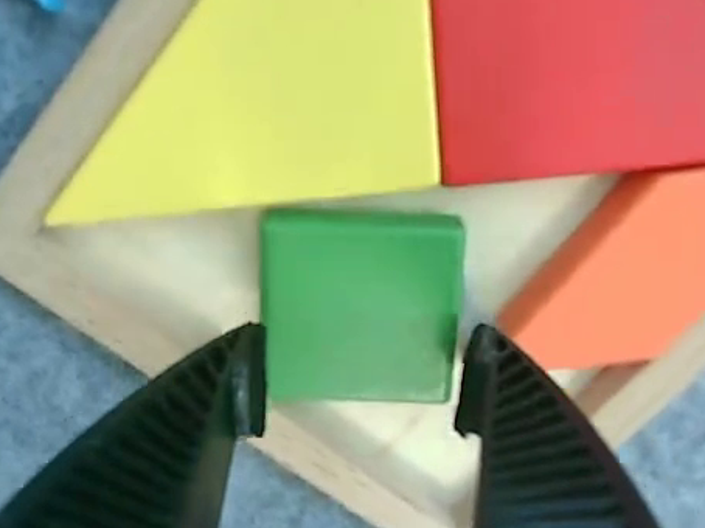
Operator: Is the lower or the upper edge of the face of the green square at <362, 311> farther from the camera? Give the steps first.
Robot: Normal (right, down, forward): (0.03, 0.37, -0.93)
Result: the lower edge
